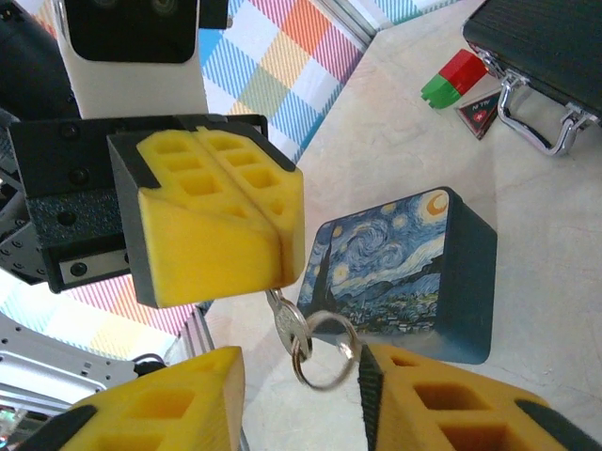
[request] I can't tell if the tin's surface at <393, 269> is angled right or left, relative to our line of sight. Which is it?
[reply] left
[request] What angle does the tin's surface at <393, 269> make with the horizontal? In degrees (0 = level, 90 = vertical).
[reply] 1°
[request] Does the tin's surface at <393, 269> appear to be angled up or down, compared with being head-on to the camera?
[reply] up
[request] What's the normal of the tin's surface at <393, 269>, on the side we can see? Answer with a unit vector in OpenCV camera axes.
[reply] (-0.76, -0.46, -0.47)
